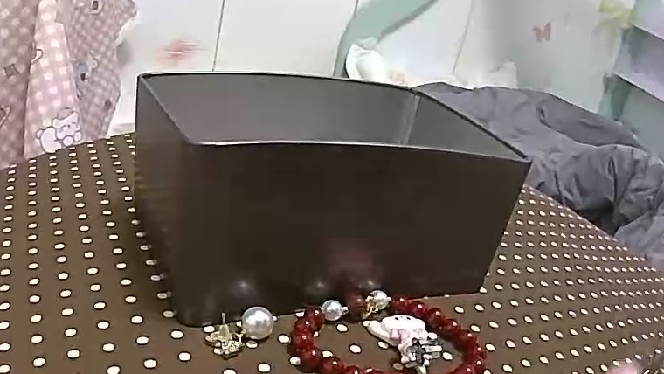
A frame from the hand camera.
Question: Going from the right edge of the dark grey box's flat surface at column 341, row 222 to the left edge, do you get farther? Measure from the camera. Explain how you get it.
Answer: Normal (right, down, forward): x=0.46, y=0.44, z=-0.77
Result: no

